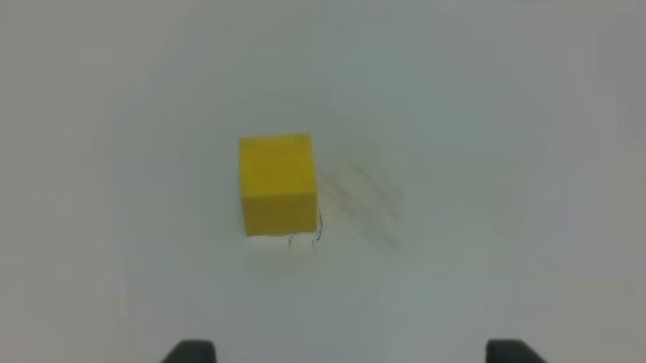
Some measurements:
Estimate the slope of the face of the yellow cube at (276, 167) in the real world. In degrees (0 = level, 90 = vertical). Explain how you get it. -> Normal (right, down, forward): x=-0.04, y=-0.53, z=-0.85
Up: x=-0.02, y=-0.56, z=-0.83
Result: 2 deg
